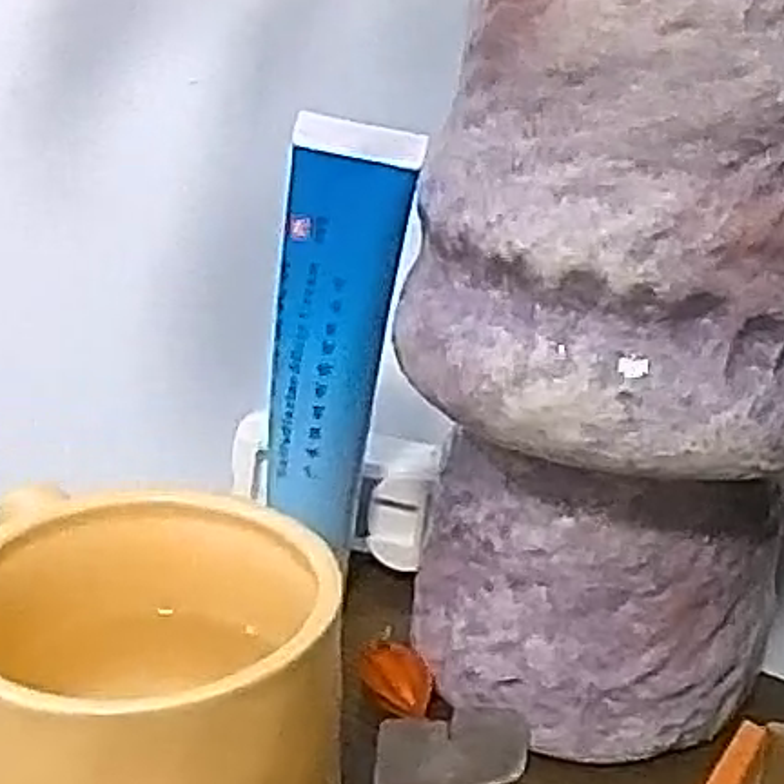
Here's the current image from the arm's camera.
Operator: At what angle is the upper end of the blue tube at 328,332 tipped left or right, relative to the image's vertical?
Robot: 8 deg right.
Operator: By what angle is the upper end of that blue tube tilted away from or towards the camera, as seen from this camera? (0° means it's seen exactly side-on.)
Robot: 15 deg towards.
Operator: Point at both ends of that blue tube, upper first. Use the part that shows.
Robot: 366,117 and 305,550
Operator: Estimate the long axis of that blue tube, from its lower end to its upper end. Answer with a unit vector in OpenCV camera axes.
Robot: (0.11, -0.95, -0.29)
